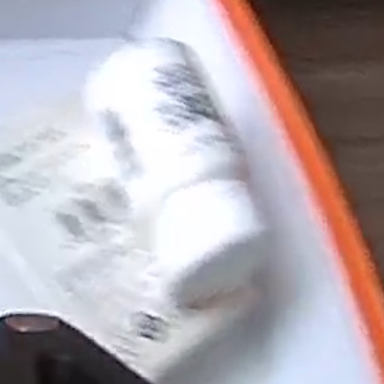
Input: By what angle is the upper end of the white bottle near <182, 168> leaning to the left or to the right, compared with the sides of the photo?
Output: 21 deg left
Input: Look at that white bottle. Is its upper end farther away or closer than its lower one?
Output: Farther away
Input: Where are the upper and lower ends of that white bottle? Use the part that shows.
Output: <130, 42> and <226, 296>
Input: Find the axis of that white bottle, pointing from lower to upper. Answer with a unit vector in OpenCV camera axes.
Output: x=-0.38, y=-0.86, z=0.34
